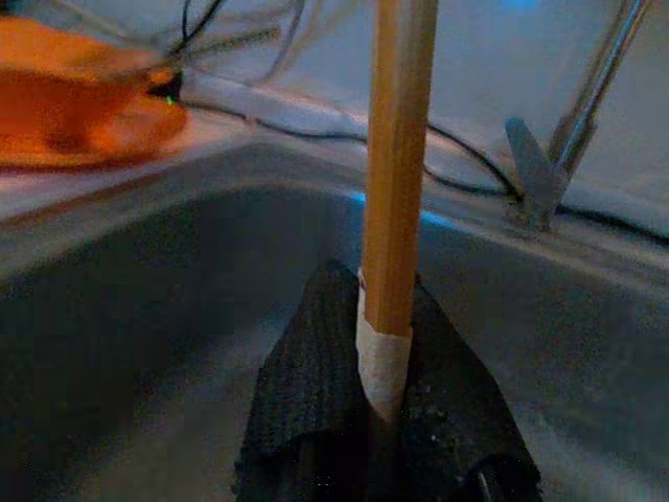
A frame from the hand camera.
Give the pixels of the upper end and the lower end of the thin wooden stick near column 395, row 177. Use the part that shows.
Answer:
column 408, row 0 and column 382, row 333
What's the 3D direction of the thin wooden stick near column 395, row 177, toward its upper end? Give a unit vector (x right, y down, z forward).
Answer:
(0.07, -0.99, -0.10)
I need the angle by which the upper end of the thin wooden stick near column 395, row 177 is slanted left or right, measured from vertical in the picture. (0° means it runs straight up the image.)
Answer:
4 deg right
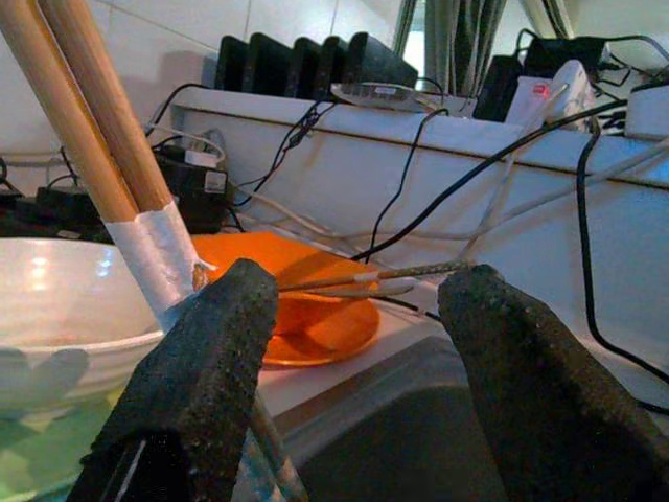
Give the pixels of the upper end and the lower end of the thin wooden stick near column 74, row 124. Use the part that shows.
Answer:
column 6, row 0 and column 126, row 221
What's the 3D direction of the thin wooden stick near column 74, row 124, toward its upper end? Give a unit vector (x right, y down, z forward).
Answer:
(-0.28, -0.87, -0.41)
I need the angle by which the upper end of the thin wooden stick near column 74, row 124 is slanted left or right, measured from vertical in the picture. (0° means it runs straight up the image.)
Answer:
28 deg left
